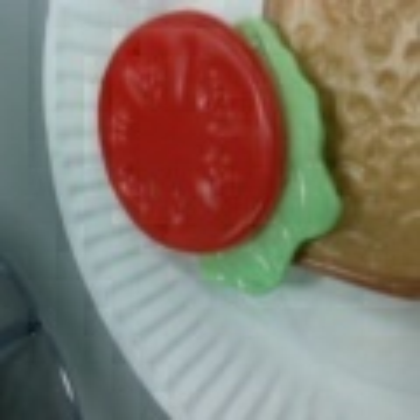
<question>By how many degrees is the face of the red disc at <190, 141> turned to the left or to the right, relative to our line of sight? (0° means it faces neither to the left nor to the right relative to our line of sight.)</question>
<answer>left by 43 deg</answer>
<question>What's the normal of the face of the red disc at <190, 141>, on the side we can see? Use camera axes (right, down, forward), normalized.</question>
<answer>[-0.66, 0.16, -0.74]</answer>
